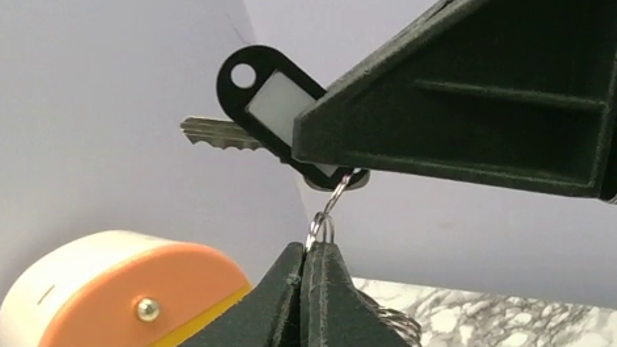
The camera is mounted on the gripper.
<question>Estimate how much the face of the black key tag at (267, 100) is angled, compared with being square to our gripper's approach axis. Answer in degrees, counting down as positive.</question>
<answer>-42</answer>
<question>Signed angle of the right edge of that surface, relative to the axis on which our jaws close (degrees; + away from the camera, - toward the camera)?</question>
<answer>13</answer>
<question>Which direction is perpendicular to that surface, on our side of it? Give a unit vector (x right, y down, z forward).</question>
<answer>x=0.19, y=0.12, z=-0.97</answer>
